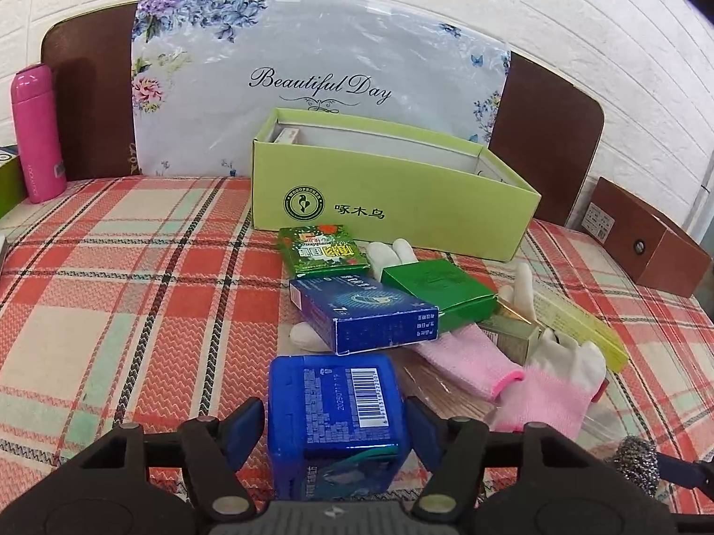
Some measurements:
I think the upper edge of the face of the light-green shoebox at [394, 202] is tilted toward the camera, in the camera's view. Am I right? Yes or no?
yes
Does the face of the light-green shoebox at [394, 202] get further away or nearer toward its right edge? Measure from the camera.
further away
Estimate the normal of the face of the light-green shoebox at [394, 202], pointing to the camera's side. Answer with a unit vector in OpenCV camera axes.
(0.08, 0.62, -0.78)
